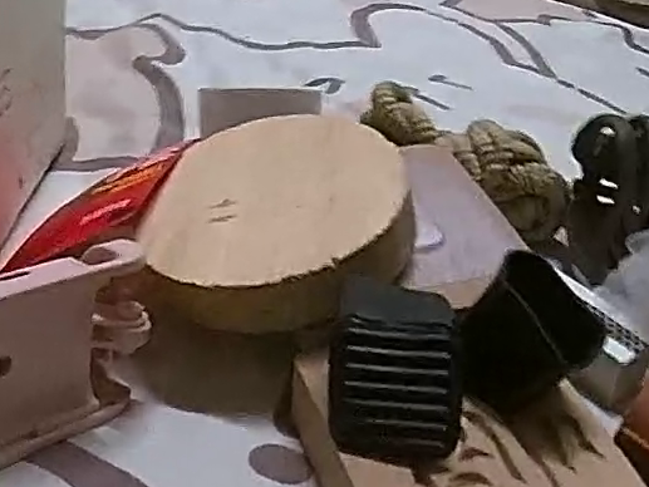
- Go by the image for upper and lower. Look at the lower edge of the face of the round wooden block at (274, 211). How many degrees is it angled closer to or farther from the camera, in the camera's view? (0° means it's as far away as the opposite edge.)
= 50° closer.
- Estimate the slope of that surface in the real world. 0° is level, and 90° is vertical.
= 25°.
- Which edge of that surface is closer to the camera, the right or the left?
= Right.
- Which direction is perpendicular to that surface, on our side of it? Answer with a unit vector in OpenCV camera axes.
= [-0.19, -0.72, -0.66]
